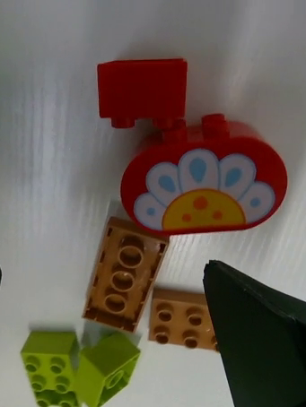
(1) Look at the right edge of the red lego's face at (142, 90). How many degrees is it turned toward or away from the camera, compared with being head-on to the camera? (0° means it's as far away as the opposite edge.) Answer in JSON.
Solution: {"direction": "toward", "degrees": 5}
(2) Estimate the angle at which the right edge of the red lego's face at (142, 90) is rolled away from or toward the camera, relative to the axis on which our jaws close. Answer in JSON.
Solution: {"direction": "toward", "degrees": 11}
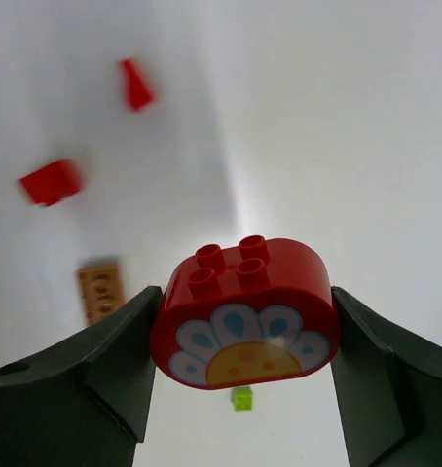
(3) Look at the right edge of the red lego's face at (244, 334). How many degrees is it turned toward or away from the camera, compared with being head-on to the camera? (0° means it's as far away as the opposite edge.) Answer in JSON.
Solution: {"direction": "toward", "degrees": 1}
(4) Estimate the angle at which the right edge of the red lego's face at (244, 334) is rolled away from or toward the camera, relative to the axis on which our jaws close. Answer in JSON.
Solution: {"direction": "toward", "degrees": 1}
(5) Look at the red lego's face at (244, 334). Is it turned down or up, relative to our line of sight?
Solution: Down.
